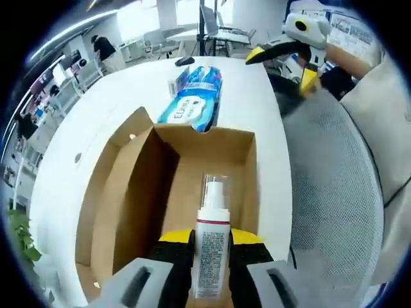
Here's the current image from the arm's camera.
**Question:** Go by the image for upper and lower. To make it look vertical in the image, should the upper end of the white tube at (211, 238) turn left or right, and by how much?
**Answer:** Turn it left by 4°.

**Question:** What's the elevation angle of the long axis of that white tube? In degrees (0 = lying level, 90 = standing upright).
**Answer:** 3°.

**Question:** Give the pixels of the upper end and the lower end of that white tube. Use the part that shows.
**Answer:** (215, 176) and (206, 299)

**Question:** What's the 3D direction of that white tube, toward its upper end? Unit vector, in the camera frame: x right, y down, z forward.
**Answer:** x=0.09, y=-0.88, z=0.47

